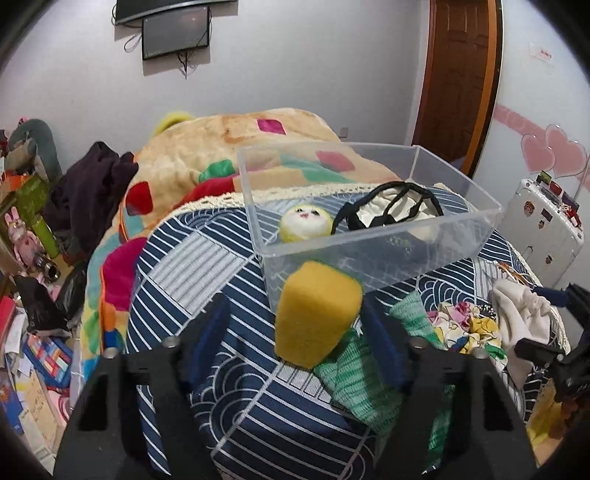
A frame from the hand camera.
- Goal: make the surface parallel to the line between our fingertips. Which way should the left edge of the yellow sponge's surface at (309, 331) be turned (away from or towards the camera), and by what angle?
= turn it towards the camera by 17 degrees
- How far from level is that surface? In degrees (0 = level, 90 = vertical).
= 76 degrees
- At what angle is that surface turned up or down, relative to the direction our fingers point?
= down by 12 degrees
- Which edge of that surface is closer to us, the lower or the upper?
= upper
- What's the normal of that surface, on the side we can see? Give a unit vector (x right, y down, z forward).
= [-0.28, 0.45, -0.85]
